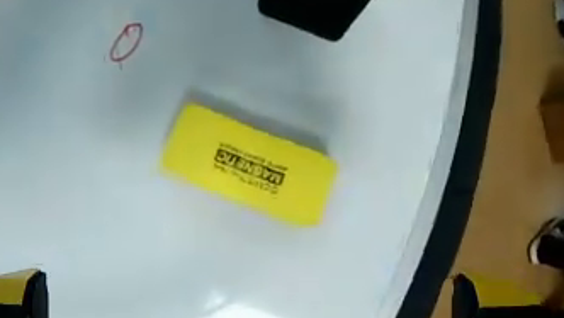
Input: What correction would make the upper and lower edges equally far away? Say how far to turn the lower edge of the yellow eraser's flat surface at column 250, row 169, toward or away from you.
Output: turn it 1 degree away from me
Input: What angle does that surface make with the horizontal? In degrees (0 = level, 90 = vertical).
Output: 3 degrees
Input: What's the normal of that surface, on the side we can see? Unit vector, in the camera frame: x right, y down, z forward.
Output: (0.11, -0.04, -0.99)
